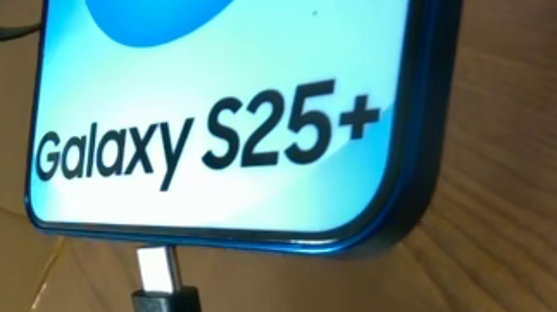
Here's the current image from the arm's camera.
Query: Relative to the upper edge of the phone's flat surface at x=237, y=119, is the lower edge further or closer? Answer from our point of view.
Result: closer
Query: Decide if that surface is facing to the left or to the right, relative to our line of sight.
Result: left
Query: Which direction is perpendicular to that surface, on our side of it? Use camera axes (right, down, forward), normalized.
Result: (-0.58, -0.25, -0.78)
